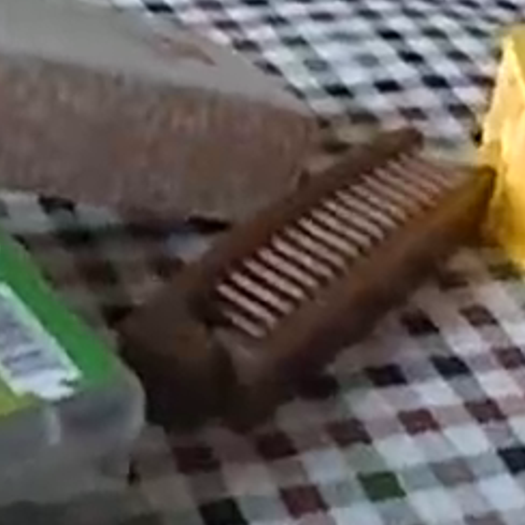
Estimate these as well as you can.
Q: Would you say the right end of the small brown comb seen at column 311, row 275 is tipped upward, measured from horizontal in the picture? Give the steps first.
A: Ends: right column 468, row 144; left column 151, row 404
Result: Yes.
